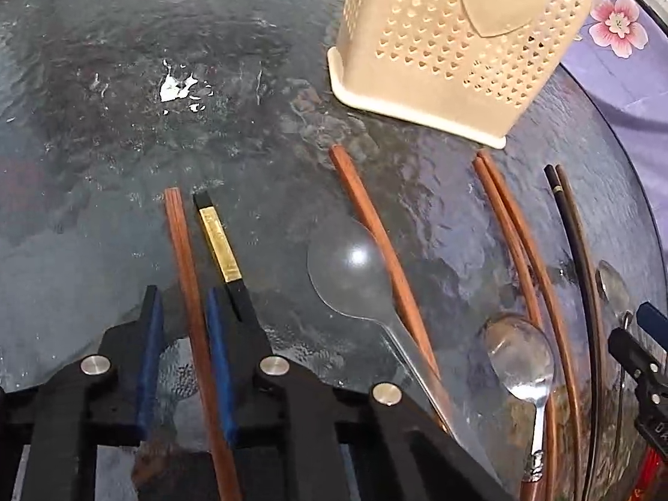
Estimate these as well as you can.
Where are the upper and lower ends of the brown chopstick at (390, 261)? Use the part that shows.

(332, 146) and (435, 380)

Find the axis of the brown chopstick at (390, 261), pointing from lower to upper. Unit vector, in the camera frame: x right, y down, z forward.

[-0.37, -0.86, 0.34]

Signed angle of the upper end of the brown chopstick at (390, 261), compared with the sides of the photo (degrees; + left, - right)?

24

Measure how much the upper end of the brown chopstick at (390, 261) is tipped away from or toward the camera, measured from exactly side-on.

Away from the camera by 16 degrees.

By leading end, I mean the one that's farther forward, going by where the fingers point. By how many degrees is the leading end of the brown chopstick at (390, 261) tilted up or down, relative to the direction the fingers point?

Up by 40 degrees.

